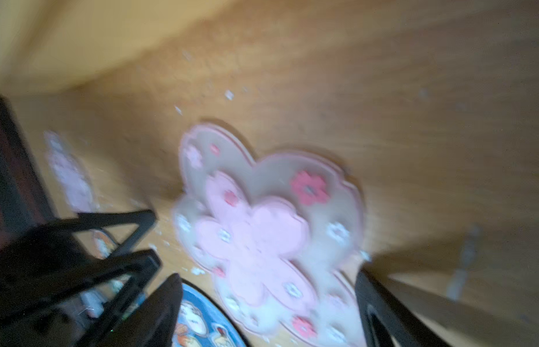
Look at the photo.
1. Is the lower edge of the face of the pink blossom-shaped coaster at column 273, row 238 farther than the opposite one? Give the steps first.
Normal (right, down, forward): (-0.48, 0.31, -0.82)
Result: yes
